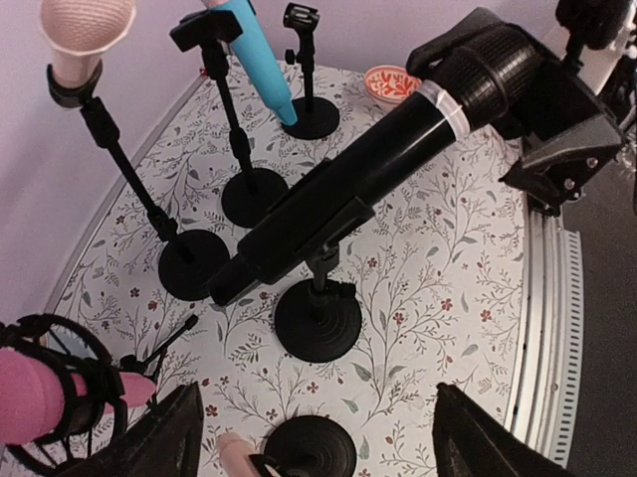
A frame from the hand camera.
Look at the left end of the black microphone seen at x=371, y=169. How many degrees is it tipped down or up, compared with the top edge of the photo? Down by 40 deg
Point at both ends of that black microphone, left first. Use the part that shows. x=215, y=301 and x=530, y=39
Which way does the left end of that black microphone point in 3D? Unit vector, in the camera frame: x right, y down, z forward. [-0.75, 0.62, 0.23]
